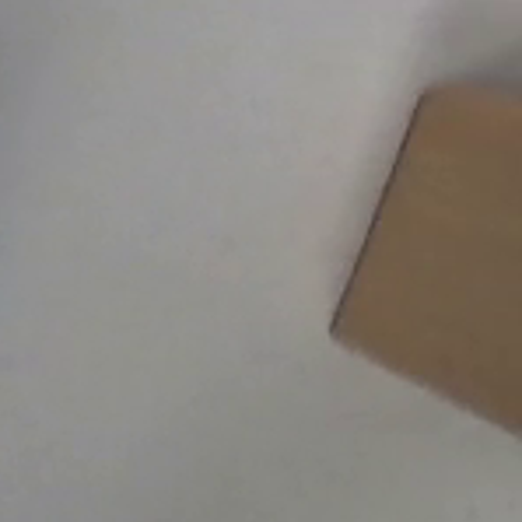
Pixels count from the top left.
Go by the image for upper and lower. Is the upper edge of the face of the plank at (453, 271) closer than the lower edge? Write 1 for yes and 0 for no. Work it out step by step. Normal (right, down, forward): x=-0.77, y=-0.12, z=-0.63
Result: 0
